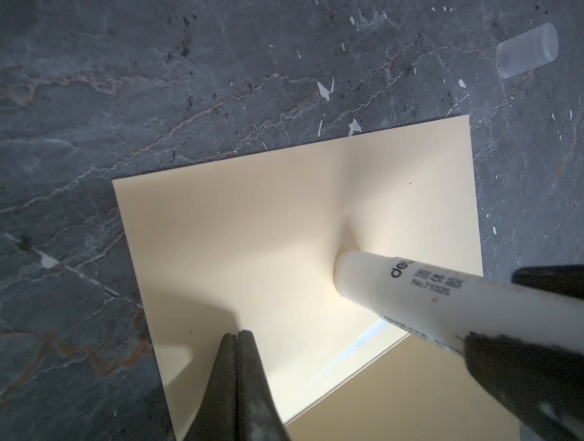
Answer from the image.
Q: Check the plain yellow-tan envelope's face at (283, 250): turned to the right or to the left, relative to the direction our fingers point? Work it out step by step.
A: Normal (right, down, forward): (0.59, 0.03, -0.81)
Fingers: (-0.20, -0.49, 0.85)
Result: right
